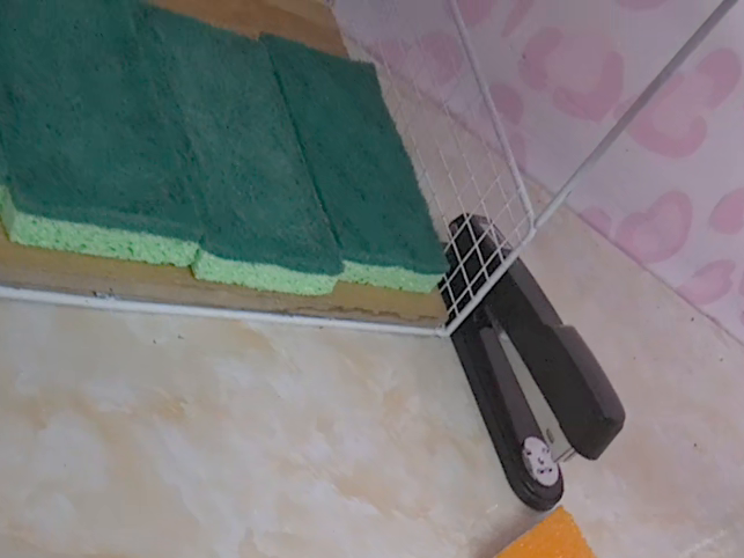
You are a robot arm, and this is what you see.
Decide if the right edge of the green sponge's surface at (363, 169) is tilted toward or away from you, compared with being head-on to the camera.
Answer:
away from me
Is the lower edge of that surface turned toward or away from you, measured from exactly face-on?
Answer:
toward me
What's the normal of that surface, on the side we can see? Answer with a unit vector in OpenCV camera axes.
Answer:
(0.52, -0.62, -0.59)
